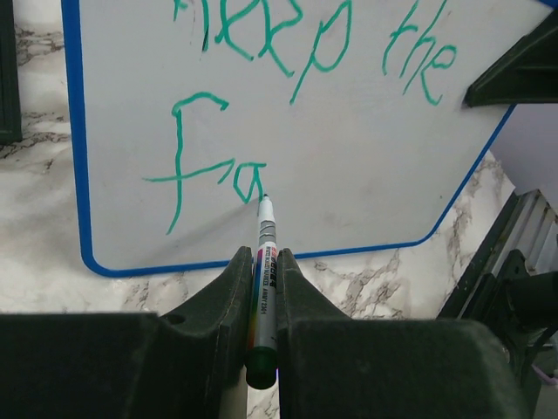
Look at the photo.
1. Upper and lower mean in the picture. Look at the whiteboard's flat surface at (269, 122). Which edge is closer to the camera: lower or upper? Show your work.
Normal (right, down, forward): [0.39, 0.58, -0.72]
Result: the upper edge
